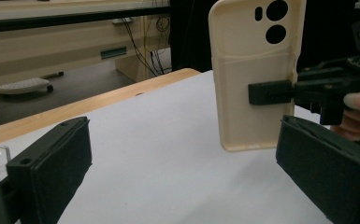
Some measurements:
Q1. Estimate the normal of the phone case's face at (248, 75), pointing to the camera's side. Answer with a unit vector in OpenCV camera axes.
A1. [-0.05, 0.44, -0.90]

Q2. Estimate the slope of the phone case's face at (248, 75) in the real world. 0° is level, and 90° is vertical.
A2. 83 degrees

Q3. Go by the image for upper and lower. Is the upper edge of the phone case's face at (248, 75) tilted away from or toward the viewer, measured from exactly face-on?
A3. toward

